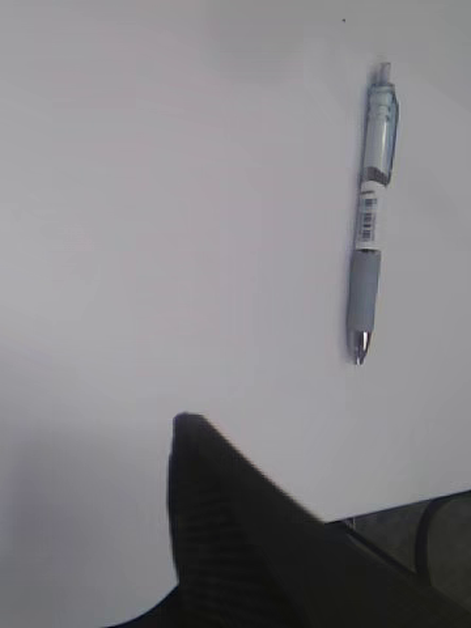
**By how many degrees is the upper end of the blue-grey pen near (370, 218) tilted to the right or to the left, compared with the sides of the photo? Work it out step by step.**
Ends: upper (388, 63); lower (354, 363)
Result: 7° to the right.

